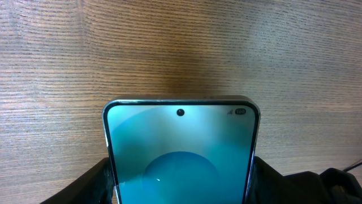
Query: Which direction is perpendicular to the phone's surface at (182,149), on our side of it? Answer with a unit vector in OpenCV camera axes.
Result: x=0.01, y=0.31, z=-0.95
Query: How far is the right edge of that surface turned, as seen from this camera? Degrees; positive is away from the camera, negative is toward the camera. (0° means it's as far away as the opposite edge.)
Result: 1
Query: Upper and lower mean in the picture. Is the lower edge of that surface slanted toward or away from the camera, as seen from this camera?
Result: away
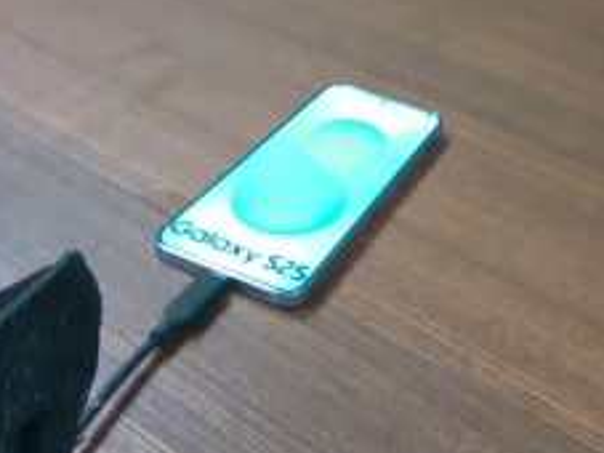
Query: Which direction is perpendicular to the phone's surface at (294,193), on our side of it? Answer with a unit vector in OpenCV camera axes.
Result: x=0.01, y=-0.76, z=-0.65
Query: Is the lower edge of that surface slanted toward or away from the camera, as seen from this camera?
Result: toward
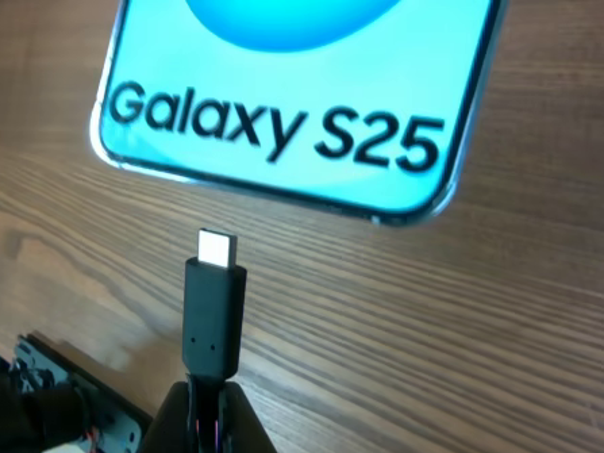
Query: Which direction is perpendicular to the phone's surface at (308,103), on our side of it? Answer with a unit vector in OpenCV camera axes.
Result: x=-0.20, y=-0.09, z=-0.98
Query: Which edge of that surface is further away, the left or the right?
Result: left
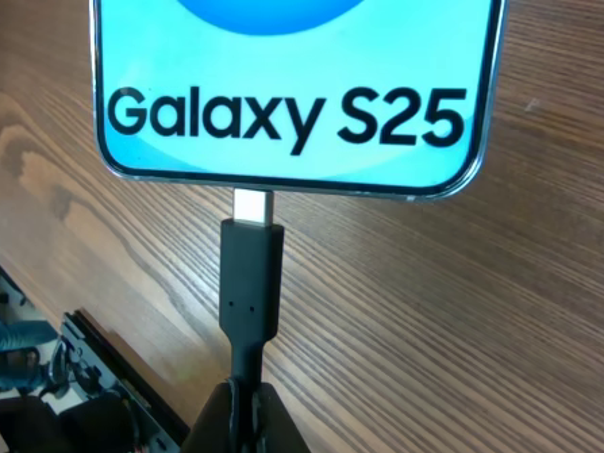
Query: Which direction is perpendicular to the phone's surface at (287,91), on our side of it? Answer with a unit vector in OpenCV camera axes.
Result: x=-0.21, y=0.17, z=-0.96
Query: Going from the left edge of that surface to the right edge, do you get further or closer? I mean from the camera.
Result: closer
